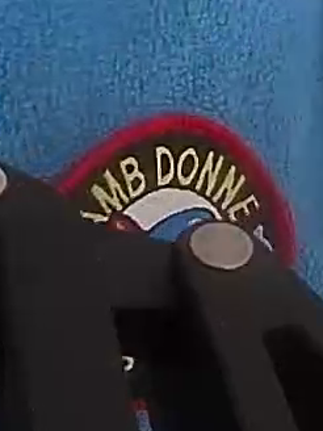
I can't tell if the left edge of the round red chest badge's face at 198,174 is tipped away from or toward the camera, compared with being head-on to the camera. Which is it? toward
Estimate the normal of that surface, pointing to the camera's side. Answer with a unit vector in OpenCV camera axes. (0.54, 0.04, -0.84)
